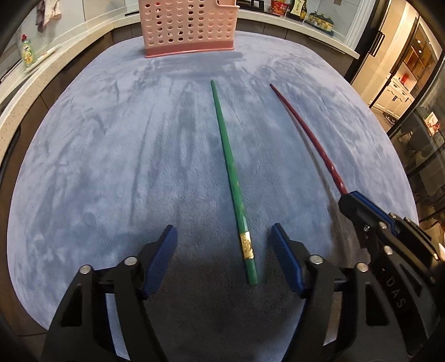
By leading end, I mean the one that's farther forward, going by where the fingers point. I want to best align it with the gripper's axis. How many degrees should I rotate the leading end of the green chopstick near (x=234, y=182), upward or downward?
Turn it down by 48 deg

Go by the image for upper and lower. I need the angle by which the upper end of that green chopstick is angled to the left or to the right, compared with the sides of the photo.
Left by 12 deg

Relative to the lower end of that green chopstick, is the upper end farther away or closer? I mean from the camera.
Farther away

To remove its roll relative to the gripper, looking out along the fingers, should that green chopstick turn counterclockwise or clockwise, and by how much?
Turn it CW by 12 deg

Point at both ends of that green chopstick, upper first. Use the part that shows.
(x=211, y=80) and (x=254, y=285)

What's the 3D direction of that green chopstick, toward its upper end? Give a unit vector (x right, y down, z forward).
(-0.15, -0.88, 0.45)

